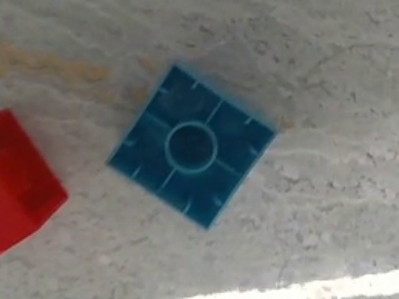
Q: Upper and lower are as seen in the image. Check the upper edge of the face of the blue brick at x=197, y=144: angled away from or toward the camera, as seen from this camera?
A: Toward
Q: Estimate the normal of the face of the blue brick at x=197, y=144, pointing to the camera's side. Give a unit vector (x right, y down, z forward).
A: [-0.07, 0.20, -0.98]
